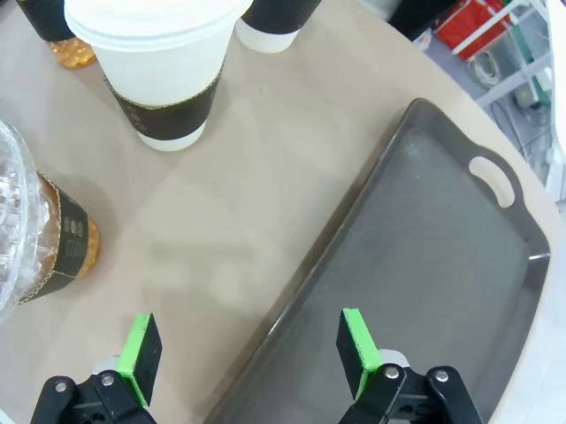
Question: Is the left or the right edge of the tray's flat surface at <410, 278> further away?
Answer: the right edge

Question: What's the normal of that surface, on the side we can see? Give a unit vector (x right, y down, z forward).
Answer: (0.25, -0.17, -0.95)

